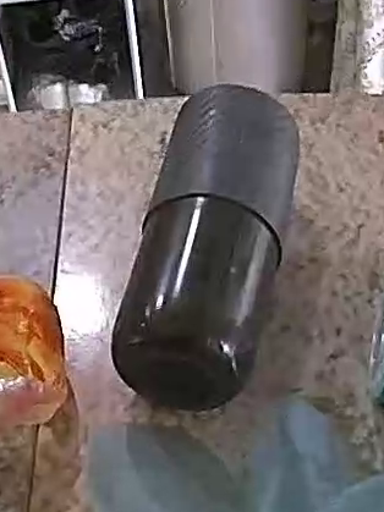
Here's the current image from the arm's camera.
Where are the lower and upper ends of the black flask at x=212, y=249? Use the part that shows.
x=168, y=411 and x=249, y=87
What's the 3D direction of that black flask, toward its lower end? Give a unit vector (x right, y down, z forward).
[-0.22, 0.81, -0.54]
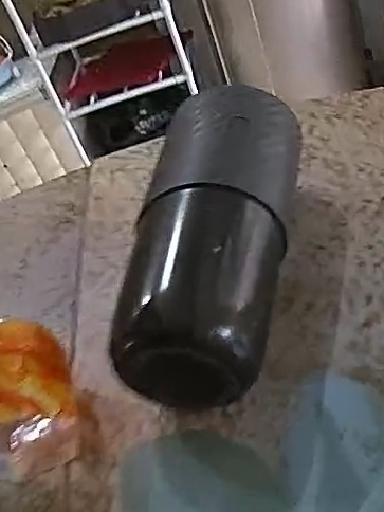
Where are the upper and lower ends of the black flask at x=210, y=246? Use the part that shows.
x=247, y=85 and x=178, y=411
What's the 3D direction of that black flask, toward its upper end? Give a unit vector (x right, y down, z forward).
[0.16, -0.79, 0.59]
